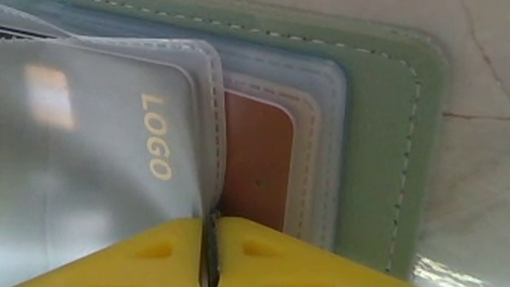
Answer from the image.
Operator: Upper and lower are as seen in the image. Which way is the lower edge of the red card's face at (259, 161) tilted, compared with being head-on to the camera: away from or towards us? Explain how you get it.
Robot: Normal (right, down, forward): [-0.30, 0.53, -0.79]
Result: Away
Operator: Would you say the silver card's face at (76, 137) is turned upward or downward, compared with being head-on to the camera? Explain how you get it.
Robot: Normal (right, down, forward): [-0.30, 0.45, -0.84]
Result: Down
